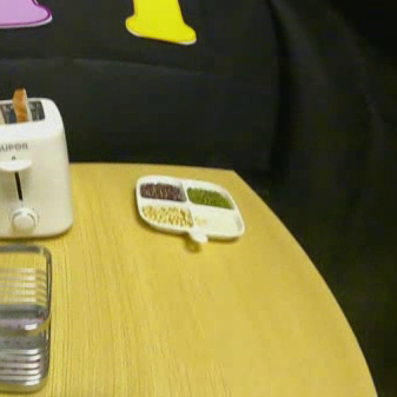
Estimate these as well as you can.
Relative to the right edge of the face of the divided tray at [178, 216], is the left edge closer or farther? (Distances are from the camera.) Closer
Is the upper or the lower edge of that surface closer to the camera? Lower
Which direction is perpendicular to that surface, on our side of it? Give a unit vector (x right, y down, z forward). [0.20, -0.87, -0.46]
